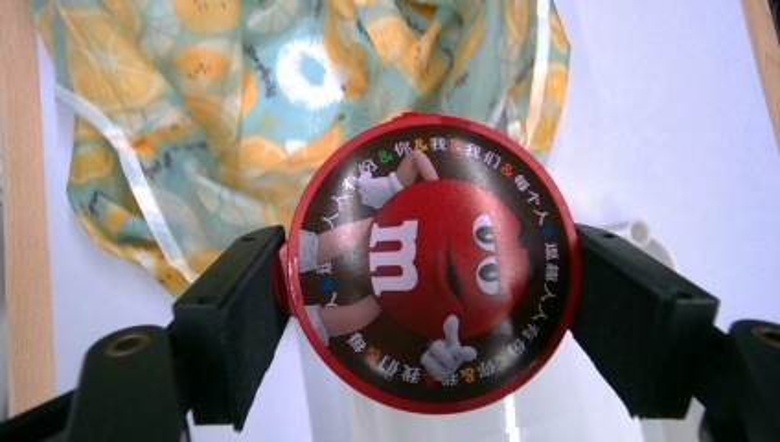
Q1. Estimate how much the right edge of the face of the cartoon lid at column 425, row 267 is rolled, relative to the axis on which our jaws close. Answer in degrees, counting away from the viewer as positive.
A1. 1

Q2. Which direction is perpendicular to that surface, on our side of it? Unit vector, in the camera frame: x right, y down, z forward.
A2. [0.03, 0.01, -1.00]

